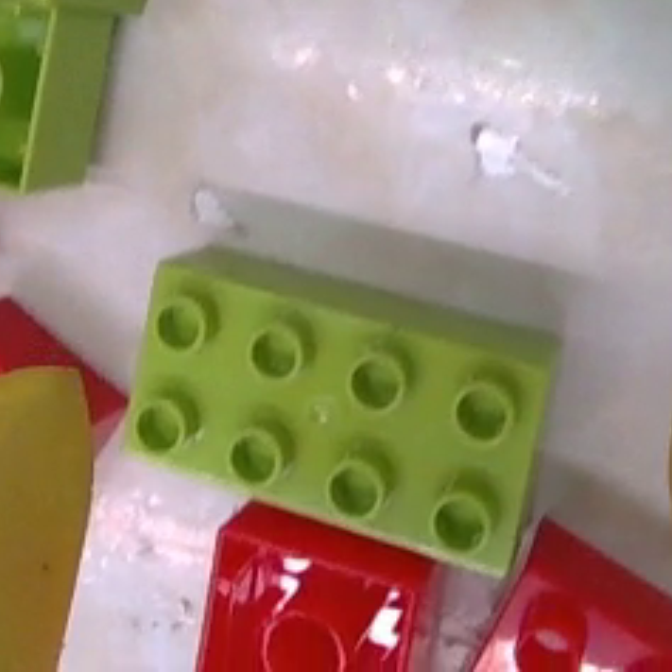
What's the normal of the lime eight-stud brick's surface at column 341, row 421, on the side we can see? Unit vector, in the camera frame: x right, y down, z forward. (-0.29, 0.15, -0.94)
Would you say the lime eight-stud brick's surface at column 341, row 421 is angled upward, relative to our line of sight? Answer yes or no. No
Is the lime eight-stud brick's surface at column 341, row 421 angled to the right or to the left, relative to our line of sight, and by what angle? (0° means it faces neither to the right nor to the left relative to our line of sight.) 17 deg left
